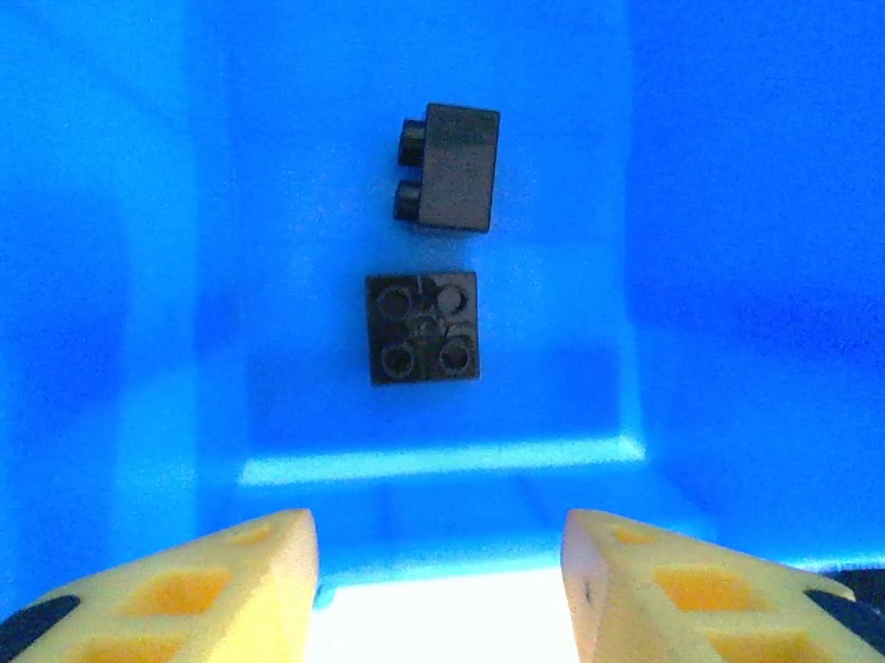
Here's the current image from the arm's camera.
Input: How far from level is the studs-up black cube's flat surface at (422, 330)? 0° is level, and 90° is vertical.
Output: 1°
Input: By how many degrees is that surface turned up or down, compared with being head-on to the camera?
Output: down by 5°
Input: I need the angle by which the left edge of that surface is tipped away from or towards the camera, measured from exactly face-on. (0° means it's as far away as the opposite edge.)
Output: towards the camera by 7°
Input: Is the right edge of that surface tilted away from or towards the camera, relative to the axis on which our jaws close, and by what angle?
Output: away from the camera by 8°
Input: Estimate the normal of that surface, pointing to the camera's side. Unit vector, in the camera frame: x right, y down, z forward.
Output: x=0.15, y=0.08, z=-0.98
